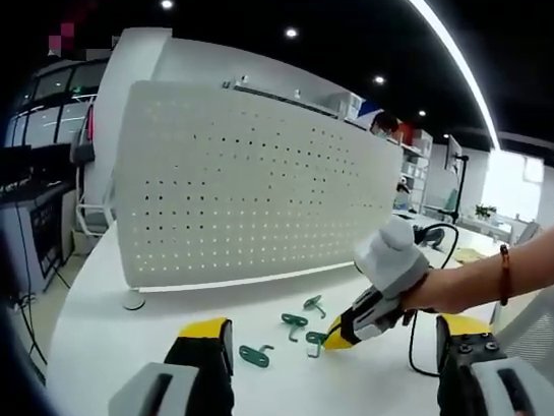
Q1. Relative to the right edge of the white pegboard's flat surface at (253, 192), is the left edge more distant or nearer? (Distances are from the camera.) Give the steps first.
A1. Normal (right, down, forward): (0.43, 0.23, -0.87)
Result: nearer

